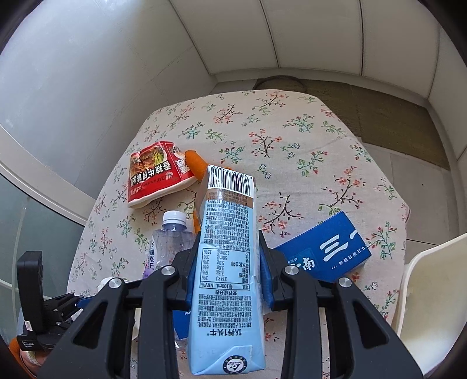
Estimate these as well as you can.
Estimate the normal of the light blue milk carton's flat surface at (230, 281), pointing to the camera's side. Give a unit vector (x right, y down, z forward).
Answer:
x=0.08, y=-0.66, z=-0.74
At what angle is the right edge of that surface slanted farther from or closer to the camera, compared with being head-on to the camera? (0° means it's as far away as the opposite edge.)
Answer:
4° farther
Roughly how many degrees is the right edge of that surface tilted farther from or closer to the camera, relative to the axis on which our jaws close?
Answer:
4° farther
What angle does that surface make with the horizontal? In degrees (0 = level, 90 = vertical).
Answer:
27°
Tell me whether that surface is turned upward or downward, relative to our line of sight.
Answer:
Up
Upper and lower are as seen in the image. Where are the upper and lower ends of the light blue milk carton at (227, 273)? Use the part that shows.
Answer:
(233, 166) and (221, 376)
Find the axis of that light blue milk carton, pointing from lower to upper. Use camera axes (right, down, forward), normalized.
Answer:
x=0.04, y=-0.74, z=0.67
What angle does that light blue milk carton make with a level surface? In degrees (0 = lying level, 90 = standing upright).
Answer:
15°
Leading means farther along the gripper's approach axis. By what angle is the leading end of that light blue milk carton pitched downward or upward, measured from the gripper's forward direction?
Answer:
34° up
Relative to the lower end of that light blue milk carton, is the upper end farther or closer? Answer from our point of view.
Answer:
Farther
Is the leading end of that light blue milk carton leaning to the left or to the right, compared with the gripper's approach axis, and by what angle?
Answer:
4° right
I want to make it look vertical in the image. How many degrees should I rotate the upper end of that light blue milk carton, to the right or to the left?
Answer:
Turn it 3° left
